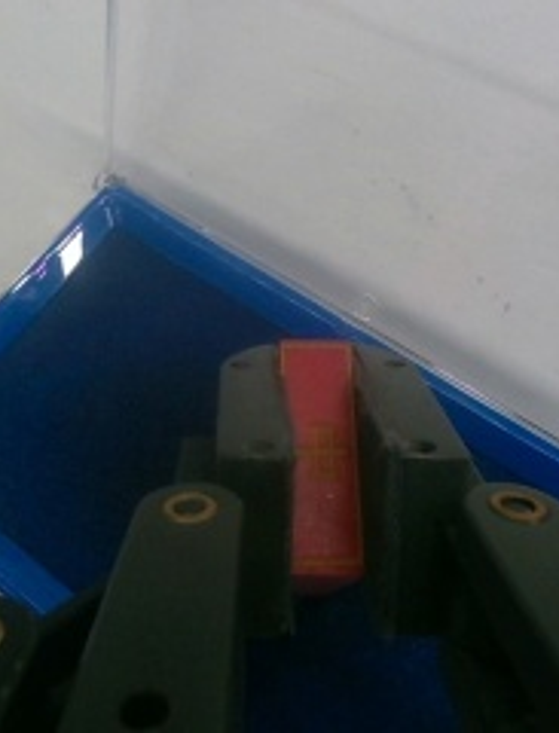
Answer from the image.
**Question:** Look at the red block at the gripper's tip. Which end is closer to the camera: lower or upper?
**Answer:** the lower end

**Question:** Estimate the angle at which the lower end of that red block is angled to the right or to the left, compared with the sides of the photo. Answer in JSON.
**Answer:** {"direction": "right", "degrees": 4}

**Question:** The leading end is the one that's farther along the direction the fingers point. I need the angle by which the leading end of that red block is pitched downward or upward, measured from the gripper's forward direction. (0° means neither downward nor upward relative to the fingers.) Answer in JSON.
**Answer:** {"direction": "up", "degrees": 44}

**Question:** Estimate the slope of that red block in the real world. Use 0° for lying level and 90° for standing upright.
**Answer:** 6 degrees

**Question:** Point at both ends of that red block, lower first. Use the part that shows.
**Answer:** (334, 593) and (318, 342)

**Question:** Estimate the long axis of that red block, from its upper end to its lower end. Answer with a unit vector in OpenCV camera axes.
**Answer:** [0.03, 0.88, -0.47]

